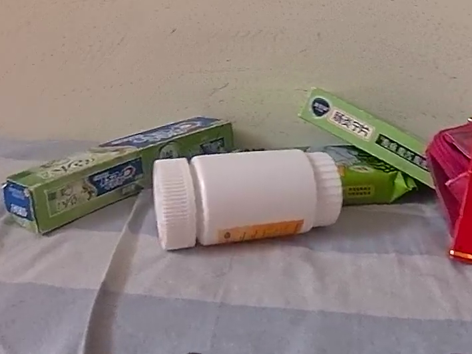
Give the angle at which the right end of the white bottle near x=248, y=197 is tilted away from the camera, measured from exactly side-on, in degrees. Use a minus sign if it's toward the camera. 15
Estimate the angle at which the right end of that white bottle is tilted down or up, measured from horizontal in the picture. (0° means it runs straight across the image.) 5° up
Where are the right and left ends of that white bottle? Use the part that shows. x=341, y=189 and x=154, y=206
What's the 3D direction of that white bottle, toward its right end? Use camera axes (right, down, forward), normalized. [0.97, -0.07, 0.23]
